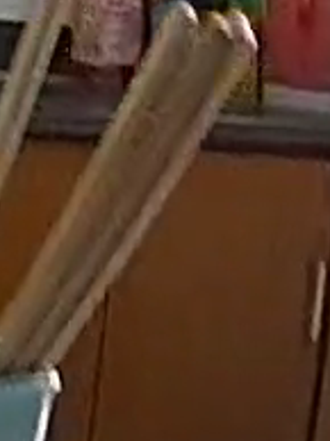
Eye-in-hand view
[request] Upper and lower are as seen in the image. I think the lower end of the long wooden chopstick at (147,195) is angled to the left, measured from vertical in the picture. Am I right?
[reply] Yes.
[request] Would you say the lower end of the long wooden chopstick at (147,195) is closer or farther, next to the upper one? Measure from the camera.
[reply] Farther.
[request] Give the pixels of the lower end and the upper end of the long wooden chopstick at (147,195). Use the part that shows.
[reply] (44,372) and (242,15)
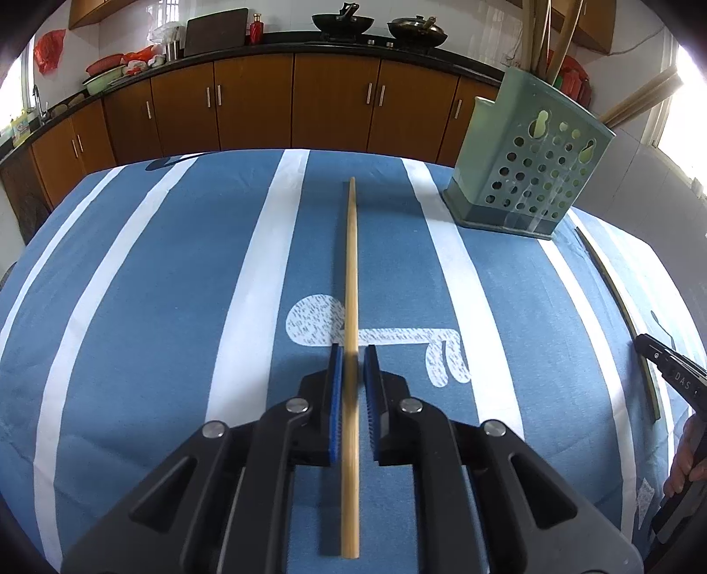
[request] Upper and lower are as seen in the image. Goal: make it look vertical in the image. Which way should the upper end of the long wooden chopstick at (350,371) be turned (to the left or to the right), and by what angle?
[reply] 0 degrees.
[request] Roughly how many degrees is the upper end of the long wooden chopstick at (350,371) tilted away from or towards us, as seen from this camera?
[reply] Away by 40 degrees.
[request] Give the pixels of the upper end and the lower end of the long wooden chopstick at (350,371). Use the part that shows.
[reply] (352,177) and (350,559)
